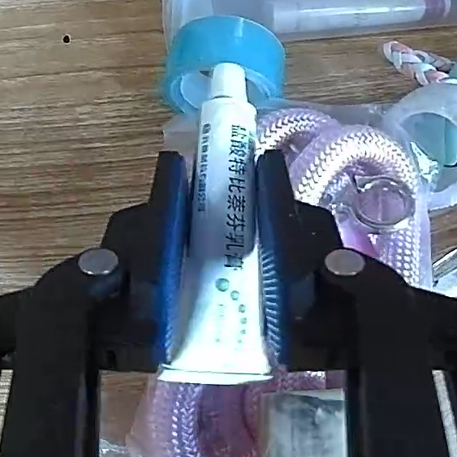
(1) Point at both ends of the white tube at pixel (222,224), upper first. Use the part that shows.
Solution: (228,62) and (216,384)
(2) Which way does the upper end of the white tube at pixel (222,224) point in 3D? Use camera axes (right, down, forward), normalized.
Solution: [0.03, -0.89, 0.45]
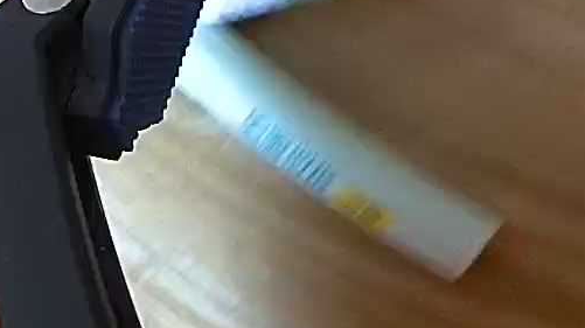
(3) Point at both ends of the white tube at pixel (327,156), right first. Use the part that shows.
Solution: (479,254) and (184,43)
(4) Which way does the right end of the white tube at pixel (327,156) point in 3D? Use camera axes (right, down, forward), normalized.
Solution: [0.75, 0.61, -0.26]
